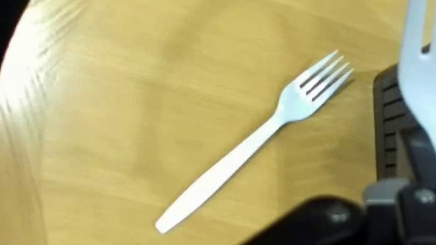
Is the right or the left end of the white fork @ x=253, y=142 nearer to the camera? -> left
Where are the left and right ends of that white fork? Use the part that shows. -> x=157, y=229 and x=345, y=60
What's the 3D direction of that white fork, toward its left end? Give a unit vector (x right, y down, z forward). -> (-0.74, 0.65, -0.14)
